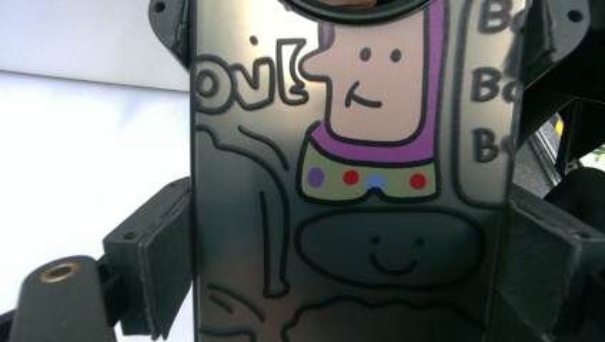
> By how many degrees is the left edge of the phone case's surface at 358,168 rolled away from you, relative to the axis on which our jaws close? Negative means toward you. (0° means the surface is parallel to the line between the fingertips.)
4
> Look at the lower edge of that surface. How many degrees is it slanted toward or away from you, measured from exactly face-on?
away by 7 degrees
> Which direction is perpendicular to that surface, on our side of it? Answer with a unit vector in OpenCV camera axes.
(-0.06, 0.13, -0.99)
